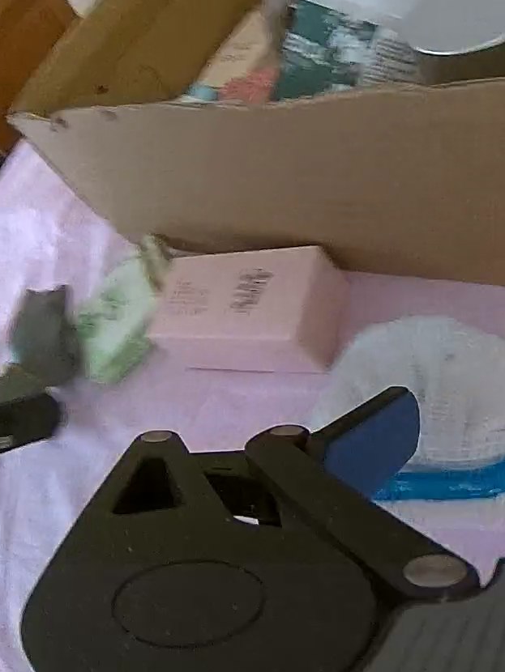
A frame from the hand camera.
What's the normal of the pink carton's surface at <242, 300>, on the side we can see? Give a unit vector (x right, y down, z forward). [-0.56, -0.40, -0.73]
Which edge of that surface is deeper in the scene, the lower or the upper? The upper edge.
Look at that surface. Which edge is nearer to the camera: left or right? The right edge.
